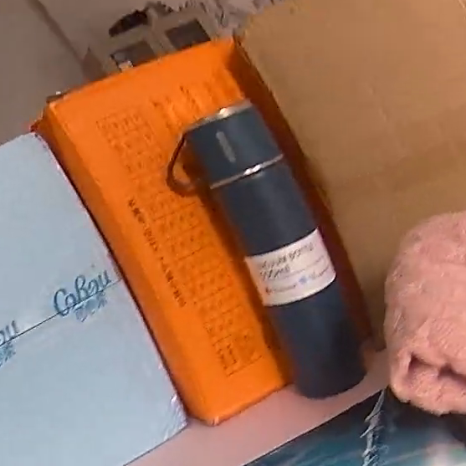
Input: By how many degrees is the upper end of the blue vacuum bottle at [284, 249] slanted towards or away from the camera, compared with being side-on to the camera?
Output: towards by 10 degrees
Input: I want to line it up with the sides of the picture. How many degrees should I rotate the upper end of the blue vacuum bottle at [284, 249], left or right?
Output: turn it right by 24 degrees
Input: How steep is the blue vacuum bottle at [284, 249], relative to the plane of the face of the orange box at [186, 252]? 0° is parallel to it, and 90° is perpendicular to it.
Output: 0 degrees
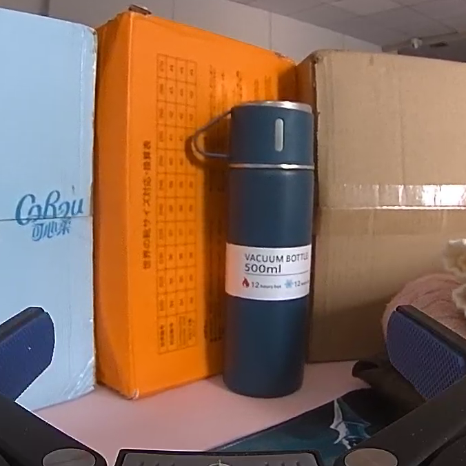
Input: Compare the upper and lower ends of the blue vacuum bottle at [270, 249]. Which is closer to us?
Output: upper
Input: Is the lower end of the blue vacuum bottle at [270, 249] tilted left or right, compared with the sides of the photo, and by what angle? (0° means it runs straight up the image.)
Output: 0 degrees
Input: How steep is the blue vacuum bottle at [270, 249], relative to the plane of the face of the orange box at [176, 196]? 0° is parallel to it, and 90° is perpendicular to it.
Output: 0 degrees
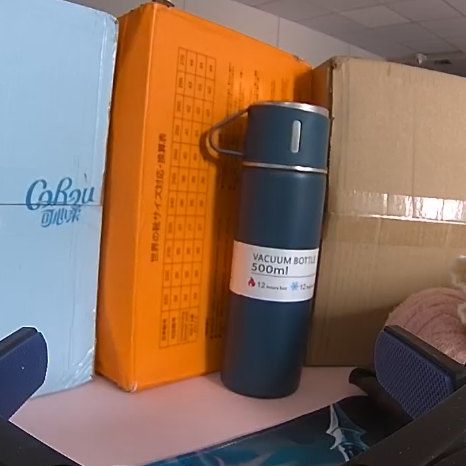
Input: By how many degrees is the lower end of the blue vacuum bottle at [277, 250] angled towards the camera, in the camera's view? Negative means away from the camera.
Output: -8
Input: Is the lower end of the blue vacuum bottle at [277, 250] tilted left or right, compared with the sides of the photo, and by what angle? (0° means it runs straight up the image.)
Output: left by 6 degrees
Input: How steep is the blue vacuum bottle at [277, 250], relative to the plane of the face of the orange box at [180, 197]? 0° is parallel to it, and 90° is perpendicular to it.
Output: 2 degrees
